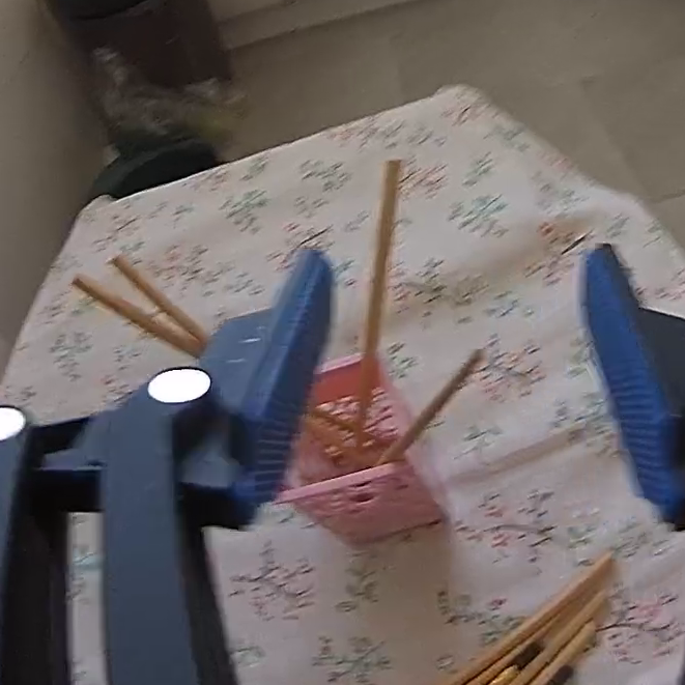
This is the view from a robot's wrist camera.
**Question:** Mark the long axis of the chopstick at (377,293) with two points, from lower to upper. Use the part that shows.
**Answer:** (361,427) and (394,159)

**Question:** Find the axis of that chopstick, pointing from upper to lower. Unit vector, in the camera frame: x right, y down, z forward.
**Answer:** [-0.11, 0.91, 0.39]

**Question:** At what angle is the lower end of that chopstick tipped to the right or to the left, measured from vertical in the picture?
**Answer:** 7 degrees left

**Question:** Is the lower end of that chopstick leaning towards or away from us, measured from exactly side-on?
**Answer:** away

